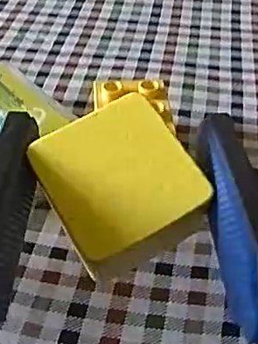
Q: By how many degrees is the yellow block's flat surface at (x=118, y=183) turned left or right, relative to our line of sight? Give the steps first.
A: Normal (right, down, forward): (-0.03, -0.32, -0.95)
Result: 3° left.
